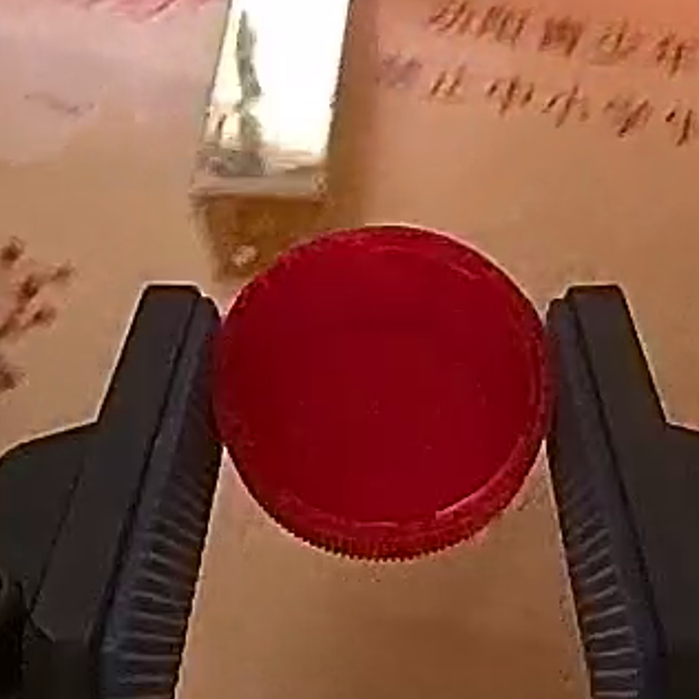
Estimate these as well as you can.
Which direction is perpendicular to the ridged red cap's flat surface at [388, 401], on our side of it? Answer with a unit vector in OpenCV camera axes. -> (-0.10, -0.29, -0.95)
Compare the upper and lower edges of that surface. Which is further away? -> the upper edge
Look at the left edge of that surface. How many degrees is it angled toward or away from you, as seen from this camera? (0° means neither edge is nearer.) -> away from me by 5°
